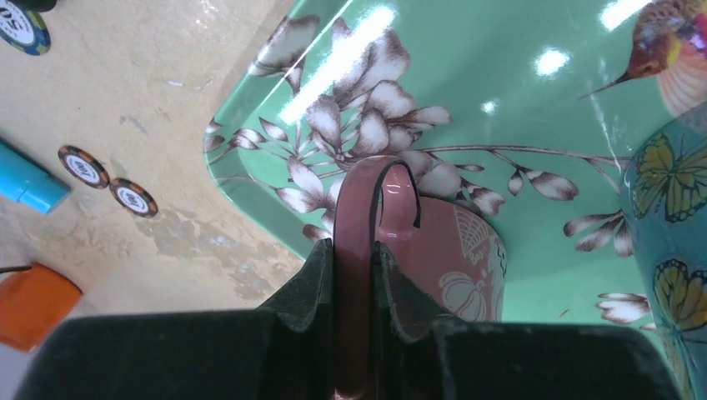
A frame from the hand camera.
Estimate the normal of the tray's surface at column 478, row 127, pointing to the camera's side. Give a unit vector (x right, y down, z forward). x=-0.30, y=0.67, z=-0.68
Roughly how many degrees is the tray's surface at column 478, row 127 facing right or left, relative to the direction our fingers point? Left by 17°.
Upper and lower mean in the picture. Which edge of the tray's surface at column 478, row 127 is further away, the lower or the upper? Lower.
